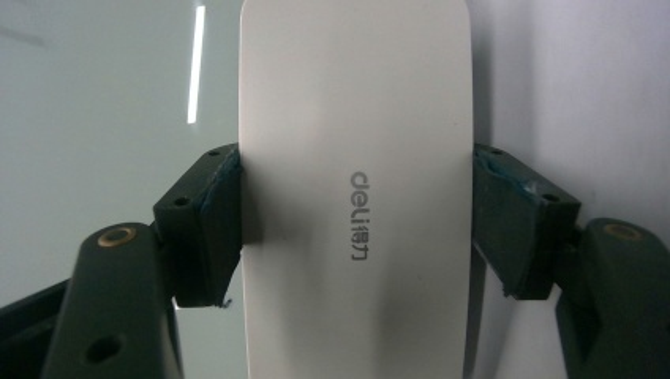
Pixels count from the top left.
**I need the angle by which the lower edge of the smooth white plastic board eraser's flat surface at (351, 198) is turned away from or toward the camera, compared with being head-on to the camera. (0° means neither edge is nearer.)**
Away by 3°

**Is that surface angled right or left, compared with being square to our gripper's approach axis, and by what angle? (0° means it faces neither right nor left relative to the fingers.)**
Left by 1°

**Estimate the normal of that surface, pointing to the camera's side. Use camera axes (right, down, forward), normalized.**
[-0.01, 0.02, -1.00]

